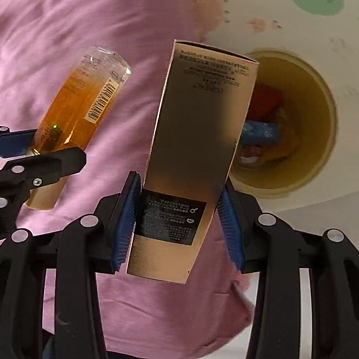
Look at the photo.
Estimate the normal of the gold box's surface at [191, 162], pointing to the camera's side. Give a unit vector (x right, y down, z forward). x=-0.05, y=0.43, z=-0.90
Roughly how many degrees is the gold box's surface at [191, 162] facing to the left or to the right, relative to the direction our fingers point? 4 degrees to the left.
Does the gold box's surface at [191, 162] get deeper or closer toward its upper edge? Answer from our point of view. Closer.
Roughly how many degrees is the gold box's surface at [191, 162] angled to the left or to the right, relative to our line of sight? 0 degrees.
